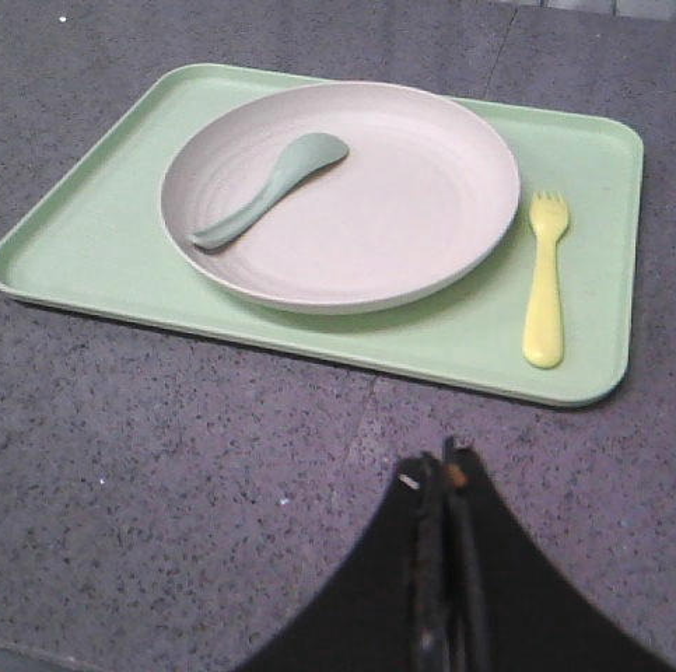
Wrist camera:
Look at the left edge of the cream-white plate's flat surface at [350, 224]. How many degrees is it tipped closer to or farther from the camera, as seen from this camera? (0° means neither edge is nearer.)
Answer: farther from the camera by 5 deg
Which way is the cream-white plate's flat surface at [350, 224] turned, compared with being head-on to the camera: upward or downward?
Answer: upward
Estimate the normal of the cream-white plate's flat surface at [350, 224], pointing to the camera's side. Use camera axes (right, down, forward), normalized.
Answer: [-0.08, -0.64, -0.77]
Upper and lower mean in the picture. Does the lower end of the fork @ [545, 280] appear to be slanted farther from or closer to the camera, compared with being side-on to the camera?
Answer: closer to the camera
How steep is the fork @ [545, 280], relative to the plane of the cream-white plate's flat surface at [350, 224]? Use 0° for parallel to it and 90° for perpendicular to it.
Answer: 1 deg
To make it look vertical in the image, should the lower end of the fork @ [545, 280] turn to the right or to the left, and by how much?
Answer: turn it to the right by 3 deg
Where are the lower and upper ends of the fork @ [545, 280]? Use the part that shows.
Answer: [541, 367] and [550, 192]
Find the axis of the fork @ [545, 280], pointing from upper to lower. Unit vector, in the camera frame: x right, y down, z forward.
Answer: [-0.23, 0.75, -0.62]
